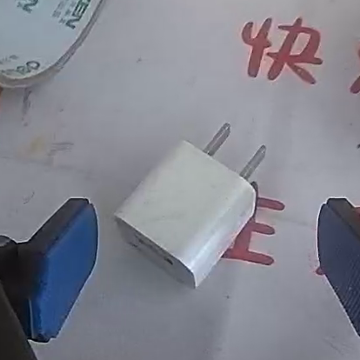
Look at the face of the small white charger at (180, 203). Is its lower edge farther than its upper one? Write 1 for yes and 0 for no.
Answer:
0
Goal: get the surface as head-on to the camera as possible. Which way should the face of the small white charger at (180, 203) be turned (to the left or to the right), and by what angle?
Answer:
turn it 5° right
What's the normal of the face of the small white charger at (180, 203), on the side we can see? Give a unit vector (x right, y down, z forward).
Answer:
x=-0.08, y=-0.31, z=-0.95
